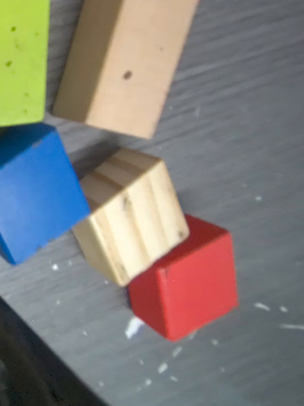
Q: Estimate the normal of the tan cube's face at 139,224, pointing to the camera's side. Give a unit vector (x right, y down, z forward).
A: (0.74, 0.34, -0.58)
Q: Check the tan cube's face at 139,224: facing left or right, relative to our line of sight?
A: right
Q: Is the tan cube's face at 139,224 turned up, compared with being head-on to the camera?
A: no
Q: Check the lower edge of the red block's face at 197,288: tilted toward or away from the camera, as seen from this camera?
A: away
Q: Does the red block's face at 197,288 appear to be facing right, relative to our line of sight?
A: yes
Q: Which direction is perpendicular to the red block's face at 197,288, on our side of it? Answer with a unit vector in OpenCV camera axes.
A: (0.74, 0.36, -0.57)
